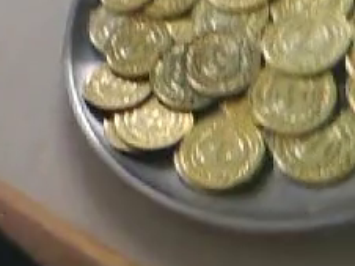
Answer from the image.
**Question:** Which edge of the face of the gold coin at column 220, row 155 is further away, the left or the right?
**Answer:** the left edge

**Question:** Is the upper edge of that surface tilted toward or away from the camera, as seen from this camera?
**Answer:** away

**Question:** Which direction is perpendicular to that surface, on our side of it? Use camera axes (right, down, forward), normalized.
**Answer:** [-0.39, -0.48, -0.79]

